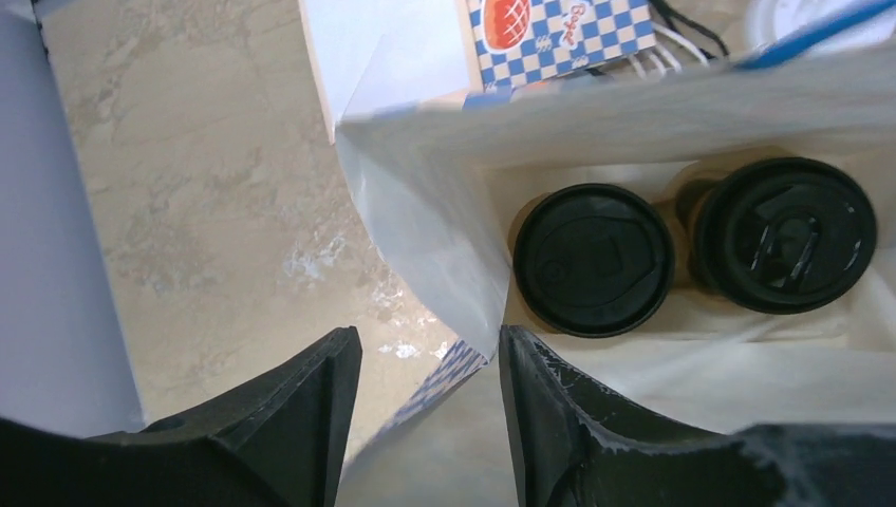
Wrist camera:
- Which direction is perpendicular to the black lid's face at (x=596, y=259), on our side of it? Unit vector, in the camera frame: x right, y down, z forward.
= [-0.30, -0.01, -0.95]
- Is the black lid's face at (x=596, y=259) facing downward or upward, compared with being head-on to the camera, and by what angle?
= 0 degrees
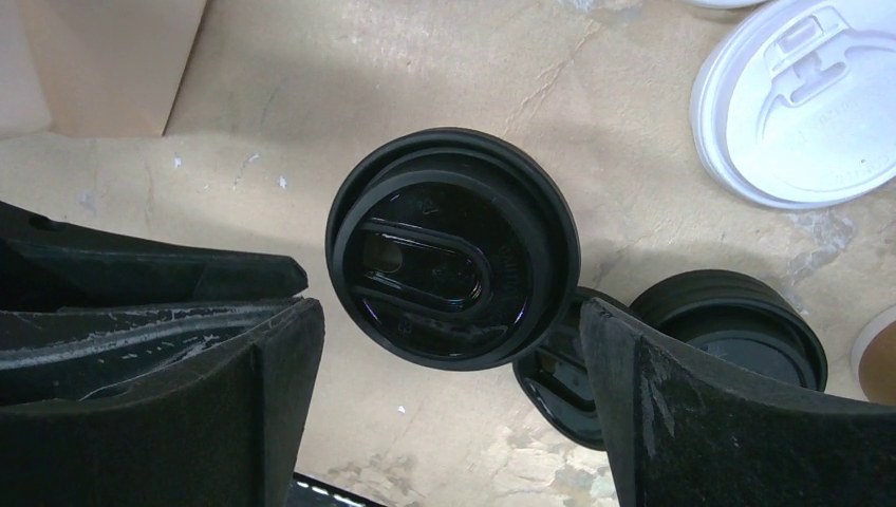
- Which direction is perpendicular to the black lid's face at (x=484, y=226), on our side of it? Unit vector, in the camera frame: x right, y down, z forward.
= [-0.23, 0.34, -0.91]
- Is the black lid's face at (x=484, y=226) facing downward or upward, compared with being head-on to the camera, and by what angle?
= down by 17 degrees
